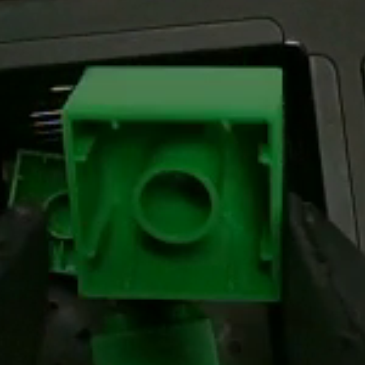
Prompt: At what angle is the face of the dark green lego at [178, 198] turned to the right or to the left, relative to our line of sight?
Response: to the left by 3 degrees

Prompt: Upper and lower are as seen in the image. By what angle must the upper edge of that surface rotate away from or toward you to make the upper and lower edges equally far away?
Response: turn it away from me by 6 degrees

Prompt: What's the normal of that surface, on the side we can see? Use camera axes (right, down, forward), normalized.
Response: (-0.06, 0.09, -0.99)

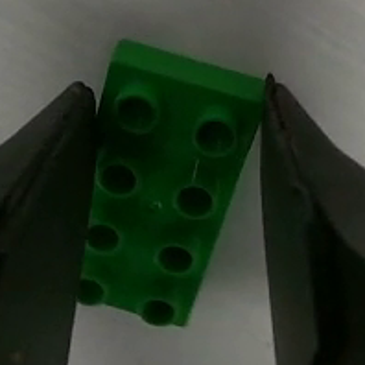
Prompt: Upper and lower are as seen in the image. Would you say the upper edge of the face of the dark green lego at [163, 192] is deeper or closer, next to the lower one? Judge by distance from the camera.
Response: closer

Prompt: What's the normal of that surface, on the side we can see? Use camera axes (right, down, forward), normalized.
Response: (-0.08, 0.58, -0.81)

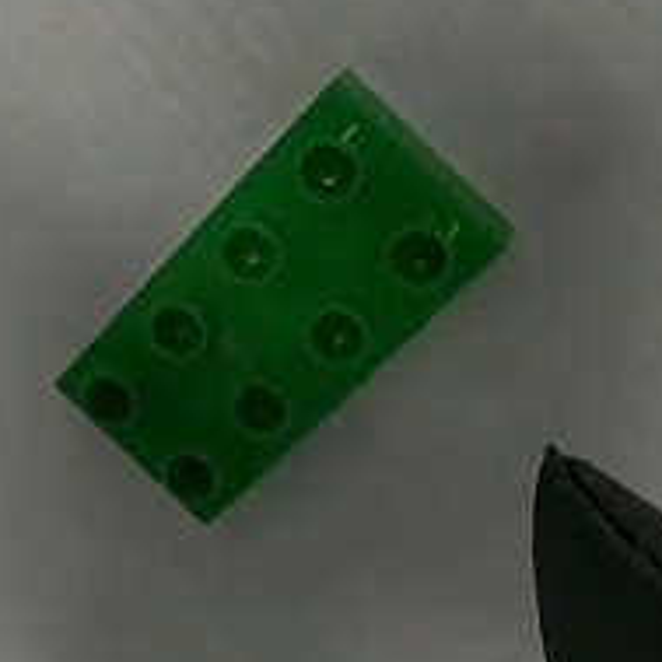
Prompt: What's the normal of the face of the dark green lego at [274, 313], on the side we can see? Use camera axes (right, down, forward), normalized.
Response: (-0.21, 0.27, -0.94)

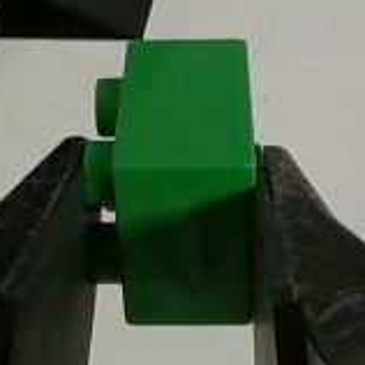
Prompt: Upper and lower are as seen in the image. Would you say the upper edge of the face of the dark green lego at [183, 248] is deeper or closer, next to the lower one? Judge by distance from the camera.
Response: closer

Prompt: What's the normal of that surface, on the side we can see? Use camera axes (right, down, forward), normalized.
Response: (-0.02, 0.61, -0.79)

